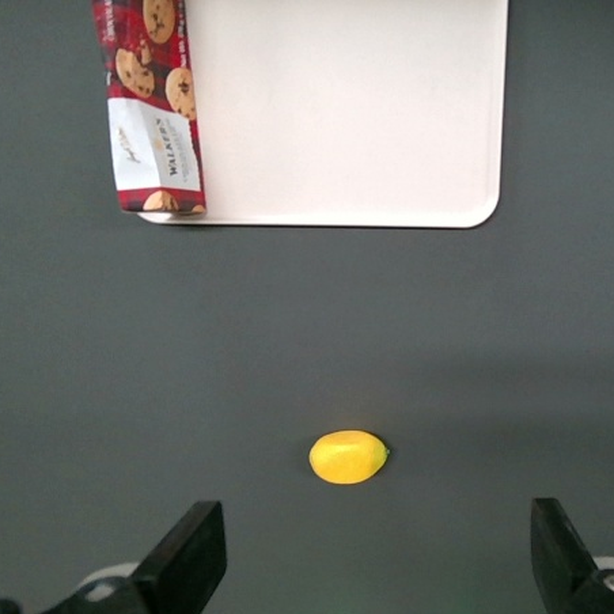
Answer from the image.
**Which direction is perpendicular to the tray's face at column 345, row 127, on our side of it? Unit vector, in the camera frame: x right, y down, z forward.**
[-0.20, 0.18, -0.96]

